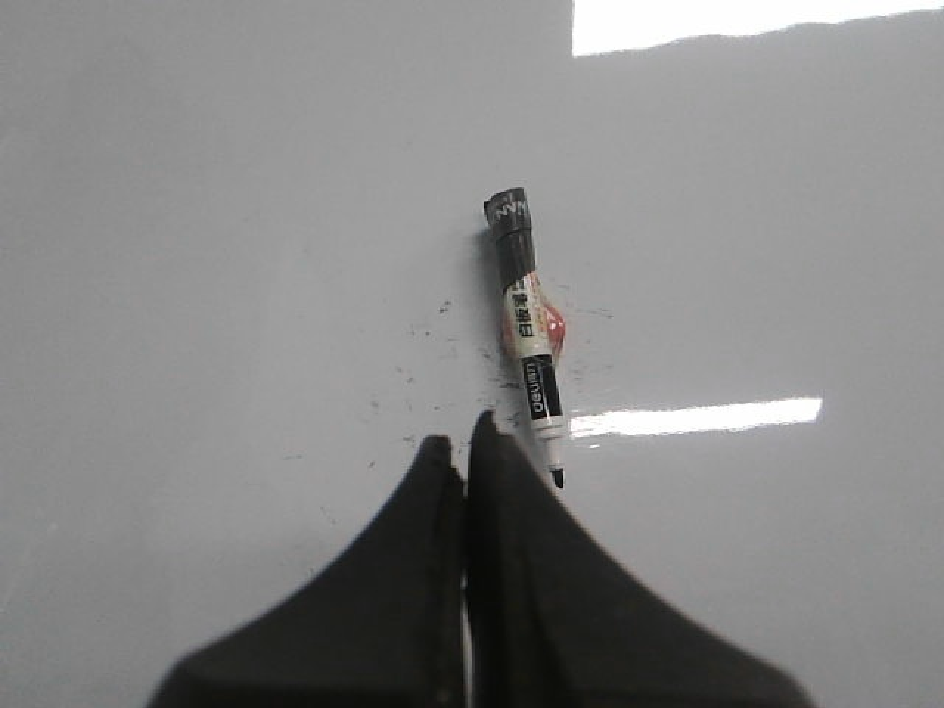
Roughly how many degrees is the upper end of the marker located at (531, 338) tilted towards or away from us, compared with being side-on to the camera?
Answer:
Away by 9 degrees
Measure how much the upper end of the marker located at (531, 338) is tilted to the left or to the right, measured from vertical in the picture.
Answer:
Left by 11 degrees
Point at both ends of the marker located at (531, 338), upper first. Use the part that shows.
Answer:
(502, 191) and (561, 487)
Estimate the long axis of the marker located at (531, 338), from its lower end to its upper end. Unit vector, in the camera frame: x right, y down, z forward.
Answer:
(-0.18, -0.97, 0.14)
